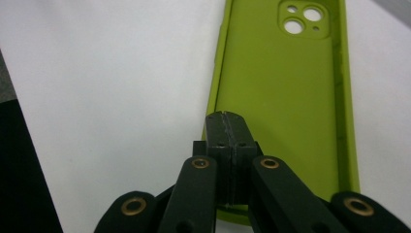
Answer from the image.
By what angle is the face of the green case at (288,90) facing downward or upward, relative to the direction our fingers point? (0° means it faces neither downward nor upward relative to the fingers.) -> 35° up
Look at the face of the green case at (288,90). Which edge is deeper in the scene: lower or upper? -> upper
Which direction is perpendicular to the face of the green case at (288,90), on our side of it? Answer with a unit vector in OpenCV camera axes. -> x=-0.04, y=-0.30, z=-0.95
